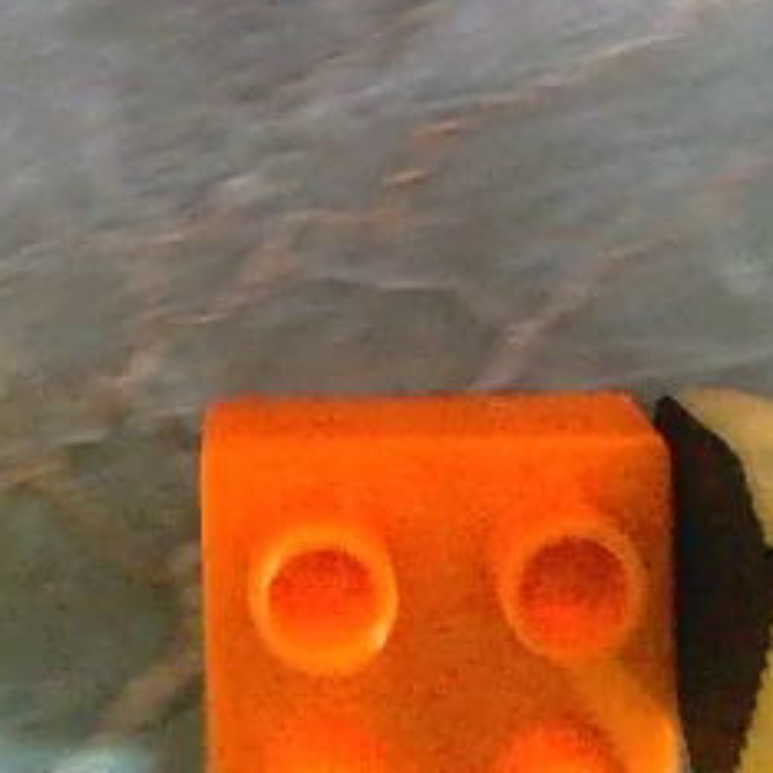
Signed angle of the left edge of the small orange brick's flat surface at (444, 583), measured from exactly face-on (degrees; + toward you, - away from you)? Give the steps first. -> Normal (right, down, forward): x=0.04, y=0.22, z=-0.98
Result: 4
